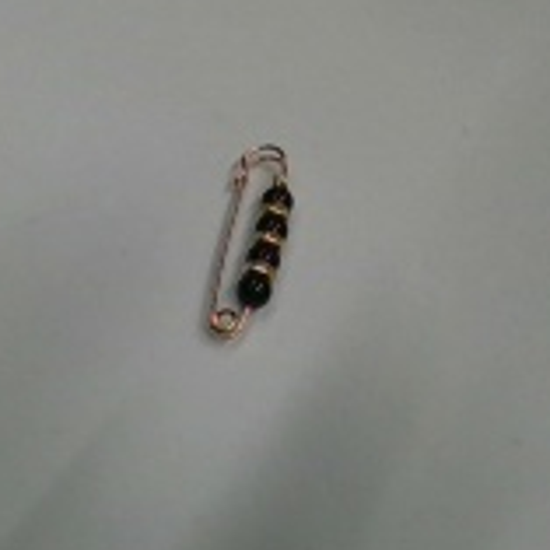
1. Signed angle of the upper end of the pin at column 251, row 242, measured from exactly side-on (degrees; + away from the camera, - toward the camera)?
39
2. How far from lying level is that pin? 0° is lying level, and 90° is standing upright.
0°
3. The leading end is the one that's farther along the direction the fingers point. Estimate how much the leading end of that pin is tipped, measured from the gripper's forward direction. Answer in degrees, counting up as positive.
32
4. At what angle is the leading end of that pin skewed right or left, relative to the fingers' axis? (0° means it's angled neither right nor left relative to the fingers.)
17° right
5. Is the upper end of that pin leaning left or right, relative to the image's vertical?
Right
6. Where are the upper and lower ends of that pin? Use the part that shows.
column 274, row 146 and column 227, row 339
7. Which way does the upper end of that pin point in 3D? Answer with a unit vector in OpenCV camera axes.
x=0.17, y=-0.79, z=0.59
